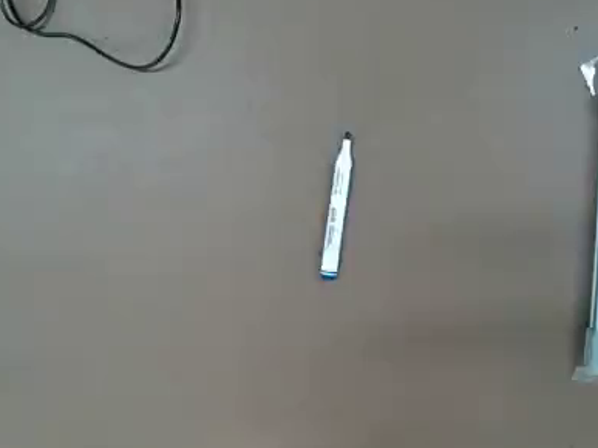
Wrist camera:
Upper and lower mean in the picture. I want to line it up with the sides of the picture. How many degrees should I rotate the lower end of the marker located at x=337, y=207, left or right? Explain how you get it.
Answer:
Ends: lower x=327, y=279; upper x=348, y=133
Result: Turn it right by 8°
